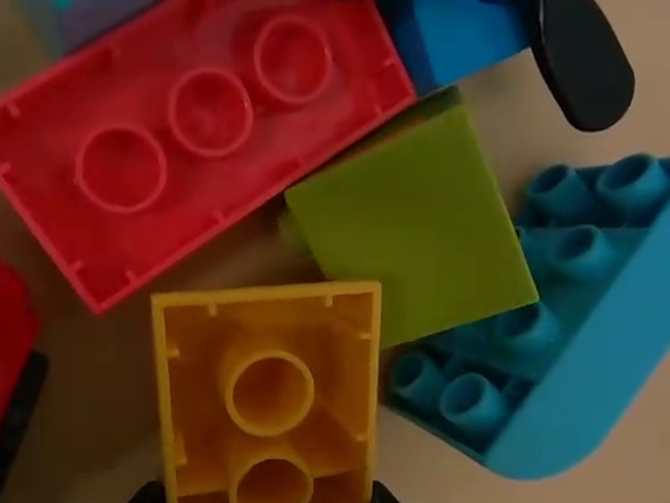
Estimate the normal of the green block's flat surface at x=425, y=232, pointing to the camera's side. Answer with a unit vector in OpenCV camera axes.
x=-0.03, y=0.22, z=-0.98
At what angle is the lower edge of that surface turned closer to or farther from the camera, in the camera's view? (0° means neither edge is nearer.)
11 degrees farther from the camera
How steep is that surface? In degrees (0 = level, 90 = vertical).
30 degrees
